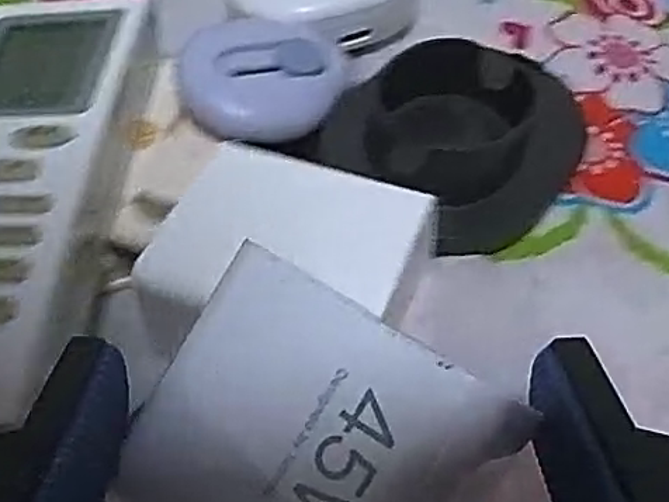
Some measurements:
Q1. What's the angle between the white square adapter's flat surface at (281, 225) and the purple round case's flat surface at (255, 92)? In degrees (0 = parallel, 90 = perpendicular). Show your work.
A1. Normal (right, down, forward): [-0.01, -0.64, -0.77]
Other normal: [0.01, -0.57, -0.82]
Result: 5 degrees

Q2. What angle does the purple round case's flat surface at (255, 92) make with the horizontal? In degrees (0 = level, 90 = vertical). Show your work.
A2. Normal (right, down, forward): [0.01, -0.57, -0.82]
Up: [-0.04, -0.66, -0.75]
Result: 7 degrees

